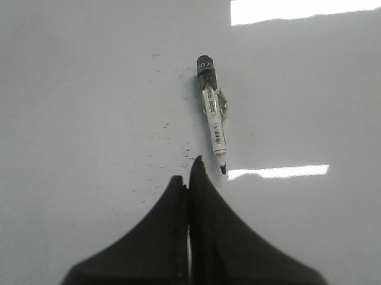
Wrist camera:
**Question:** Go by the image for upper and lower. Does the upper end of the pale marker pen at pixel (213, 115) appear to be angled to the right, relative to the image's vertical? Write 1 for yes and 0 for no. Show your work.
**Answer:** Ends: upper (202, 55); lower (225, 174)
Result: 0

